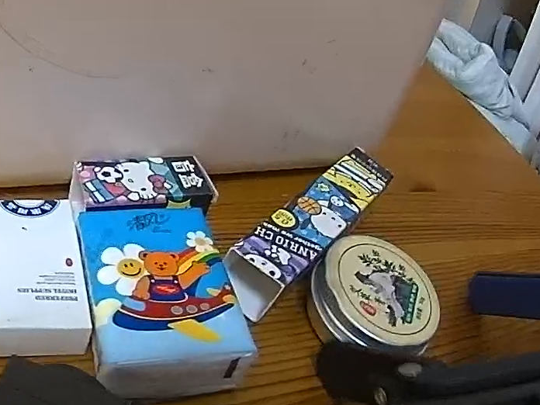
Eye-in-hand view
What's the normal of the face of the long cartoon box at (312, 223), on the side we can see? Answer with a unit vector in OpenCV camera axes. (0.33, -0.74, -0.59)
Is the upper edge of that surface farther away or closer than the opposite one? farther away
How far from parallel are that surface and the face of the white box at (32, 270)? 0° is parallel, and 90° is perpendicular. 2°
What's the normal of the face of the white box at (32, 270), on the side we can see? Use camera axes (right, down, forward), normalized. (0.31, -0.76, -0.57)
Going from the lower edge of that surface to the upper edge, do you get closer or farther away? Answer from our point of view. farther away
